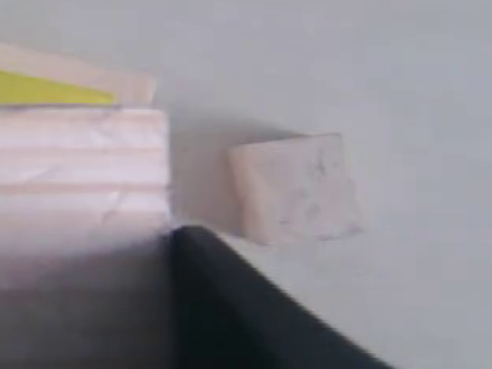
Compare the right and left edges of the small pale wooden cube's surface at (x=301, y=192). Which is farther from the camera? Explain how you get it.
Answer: Normal (right, down, forward): (0.17, 0.01, -0.99)
Result: The right edge.
